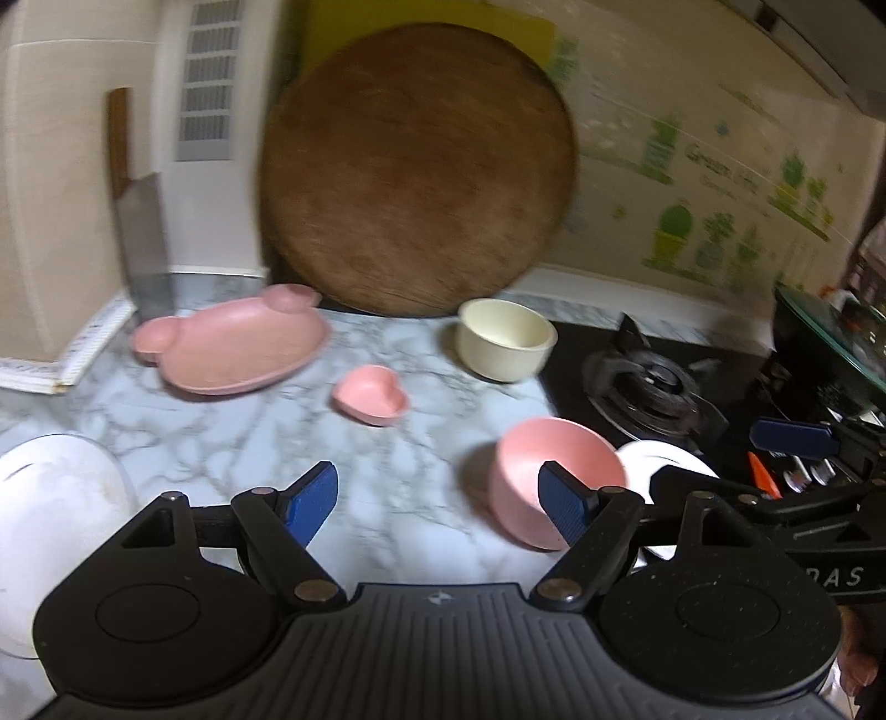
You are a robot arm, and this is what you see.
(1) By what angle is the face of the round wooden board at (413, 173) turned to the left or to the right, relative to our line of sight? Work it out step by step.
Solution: Normal (right, down, forward): (0.19, 0.63, -0.75)
Result: Right by 8 deg
